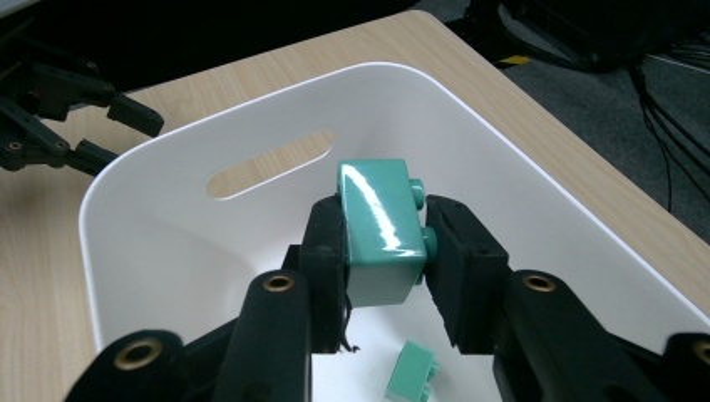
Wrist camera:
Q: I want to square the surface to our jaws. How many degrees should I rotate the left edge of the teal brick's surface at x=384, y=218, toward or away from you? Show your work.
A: Normal (right, down, forward): x=0.05, y=-0.55, z=-0.84
Line between the fingertips: x=1.00, y=0.01, z=0.01
Result: turn it away from me by 2 deg
